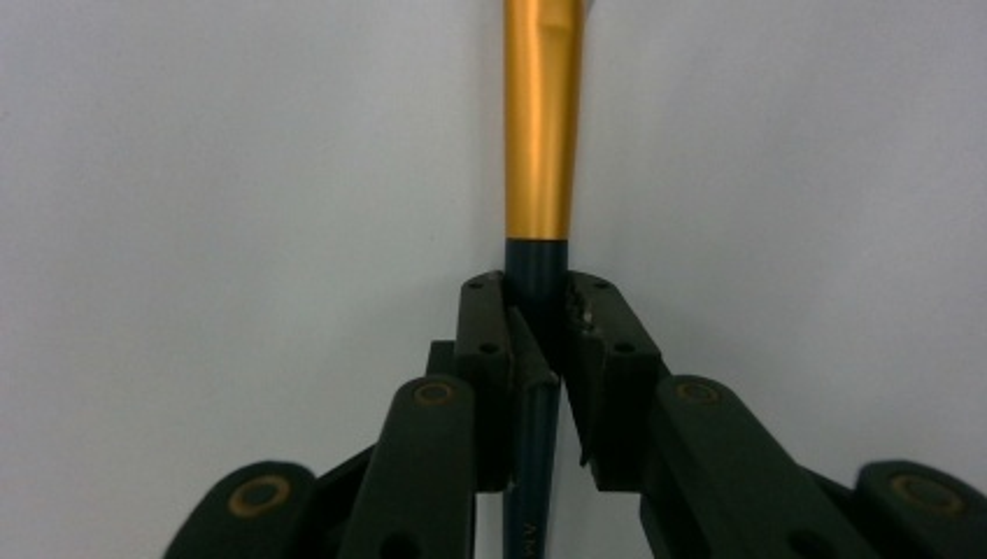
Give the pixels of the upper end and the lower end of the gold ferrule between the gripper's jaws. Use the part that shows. <543, 1> and <535, 237>
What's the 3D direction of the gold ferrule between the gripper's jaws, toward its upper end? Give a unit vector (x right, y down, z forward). x=0.02, y=-0.98, z=-0.22
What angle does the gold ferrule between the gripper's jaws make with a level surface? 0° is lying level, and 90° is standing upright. 5 deg.
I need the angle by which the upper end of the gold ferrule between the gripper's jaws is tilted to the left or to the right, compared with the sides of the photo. To the right by 2 deg.
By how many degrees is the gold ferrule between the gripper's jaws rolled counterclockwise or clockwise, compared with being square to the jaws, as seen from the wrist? Clockwise by 1 deg.
